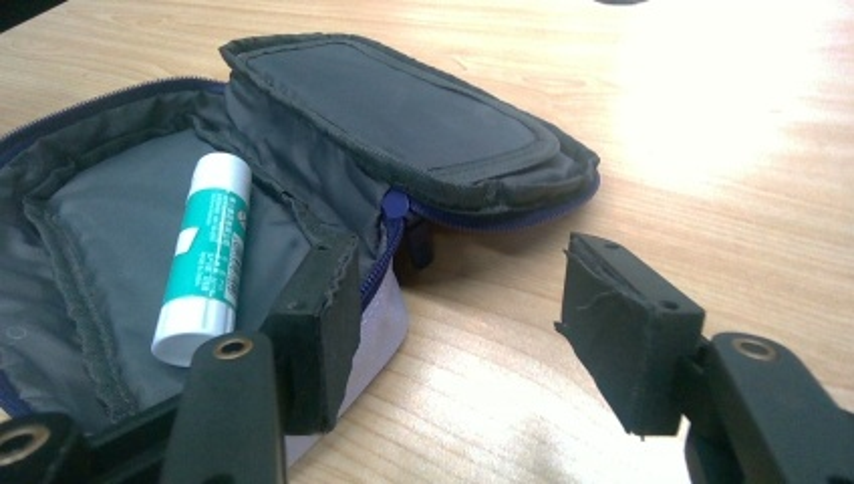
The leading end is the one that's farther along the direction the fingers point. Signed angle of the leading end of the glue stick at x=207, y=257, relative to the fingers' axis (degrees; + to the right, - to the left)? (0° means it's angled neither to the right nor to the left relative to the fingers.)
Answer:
-12
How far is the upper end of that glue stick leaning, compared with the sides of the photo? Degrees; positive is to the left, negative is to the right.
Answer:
-10
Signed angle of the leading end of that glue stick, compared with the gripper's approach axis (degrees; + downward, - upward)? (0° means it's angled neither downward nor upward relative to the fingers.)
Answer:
-32
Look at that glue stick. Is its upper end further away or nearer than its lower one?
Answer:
further away
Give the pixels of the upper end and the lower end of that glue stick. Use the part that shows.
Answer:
x=226, y=153 and x=187, y=365
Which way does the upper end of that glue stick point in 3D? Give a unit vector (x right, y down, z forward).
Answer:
(-0.18, -0.76, 0.63)
